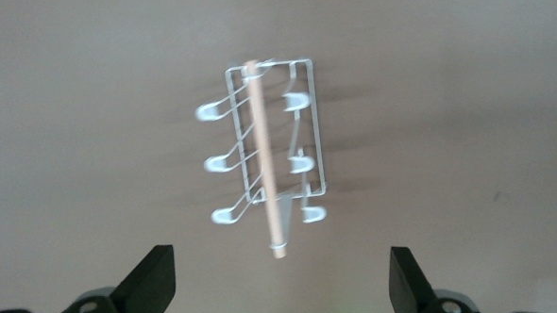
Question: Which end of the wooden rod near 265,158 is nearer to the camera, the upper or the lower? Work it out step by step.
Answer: Ends: upper 250,60; lower 281,257
Axis, lower to upper (right, down, forward): (-0.14, -0.94, -0.29)
Result: upper

